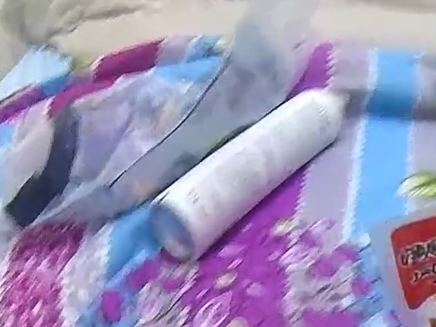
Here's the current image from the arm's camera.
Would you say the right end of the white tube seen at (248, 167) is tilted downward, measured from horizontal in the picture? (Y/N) N
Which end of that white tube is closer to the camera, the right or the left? The left end
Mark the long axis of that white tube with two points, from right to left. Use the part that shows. (346, 97) and (157, 245)
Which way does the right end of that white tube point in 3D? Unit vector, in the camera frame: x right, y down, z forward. (0.69, -0.47, 0.55)
